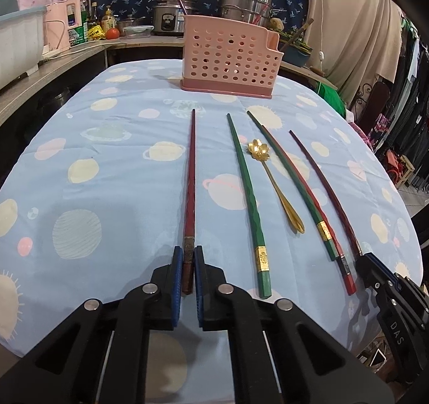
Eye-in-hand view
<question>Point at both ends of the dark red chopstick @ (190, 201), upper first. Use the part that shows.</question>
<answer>(193, 109) and (186, 294)</answer>
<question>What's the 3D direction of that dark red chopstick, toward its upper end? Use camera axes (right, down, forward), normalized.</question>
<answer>[-0.05, -0.79, 0.61]</answer>
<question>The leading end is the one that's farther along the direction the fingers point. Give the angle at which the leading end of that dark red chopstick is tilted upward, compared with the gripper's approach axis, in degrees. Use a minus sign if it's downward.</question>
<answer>37</answer>
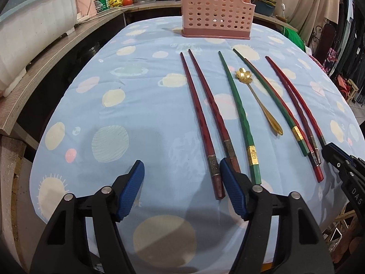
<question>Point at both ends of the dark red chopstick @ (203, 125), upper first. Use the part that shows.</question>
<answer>(180, 52) and (221, 199)</answer>
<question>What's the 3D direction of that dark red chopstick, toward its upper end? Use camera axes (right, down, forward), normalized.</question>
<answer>[-0.14, -0.86, 0.50]</answer>
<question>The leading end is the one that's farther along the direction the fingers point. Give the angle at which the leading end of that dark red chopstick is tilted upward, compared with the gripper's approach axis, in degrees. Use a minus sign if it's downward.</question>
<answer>39</answer>
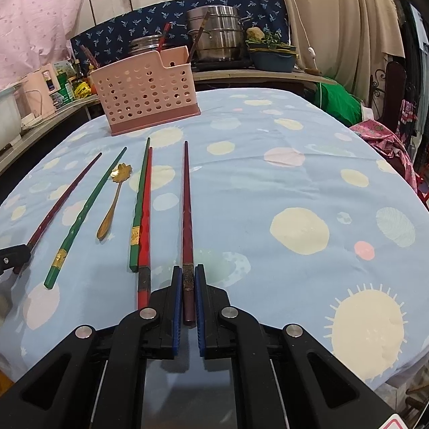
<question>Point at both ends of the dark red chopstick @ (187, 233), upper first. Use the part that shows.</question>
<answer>(185, 141) and (189, 326)</answer>
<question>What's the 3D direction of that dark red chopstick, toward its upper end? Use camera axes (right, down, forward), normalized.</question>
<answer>[-0.11, -0.64, 0.76]</answer>
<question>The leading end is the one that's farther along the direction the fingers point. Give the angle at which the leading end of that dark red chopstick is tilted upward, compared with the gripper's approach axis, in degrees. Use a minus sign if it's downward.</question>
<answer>27</answer>
